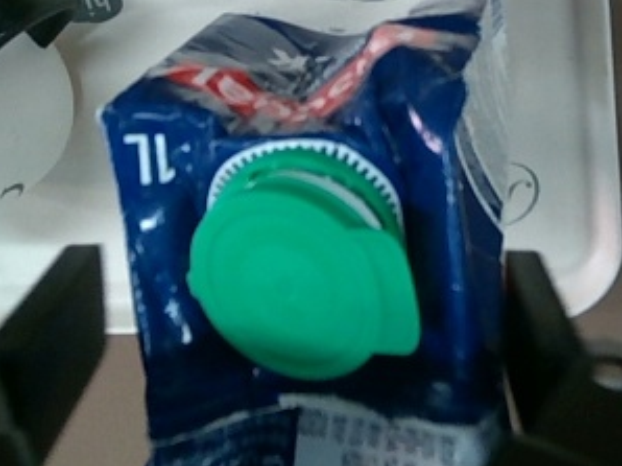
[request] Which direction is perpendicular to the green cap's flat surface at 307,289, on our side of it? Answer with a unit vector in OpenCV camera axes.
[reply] x=-0.31, y=0.43, z=-0.85
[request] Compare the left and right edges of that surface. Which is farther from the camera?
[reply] the left edge
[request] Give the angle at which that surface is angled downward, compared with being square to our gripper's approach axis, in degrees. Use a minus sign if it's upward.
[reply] 2
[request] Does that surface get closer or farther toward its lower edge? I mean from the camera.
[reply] farther
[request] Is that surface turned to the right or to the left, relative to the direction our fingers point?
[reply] to the left
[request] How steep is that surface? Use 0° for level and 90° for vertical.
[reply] 6 deg
